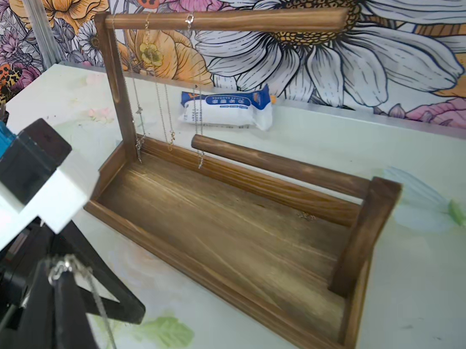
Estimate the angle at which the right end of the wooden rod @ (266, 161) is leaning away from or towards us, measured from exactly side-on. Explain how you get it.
Ends: right (368, 189); left (191, 140)
Axis, left to right (right, down, forward): (0.94, 0.28, -0.19)
Result: 8° towards.
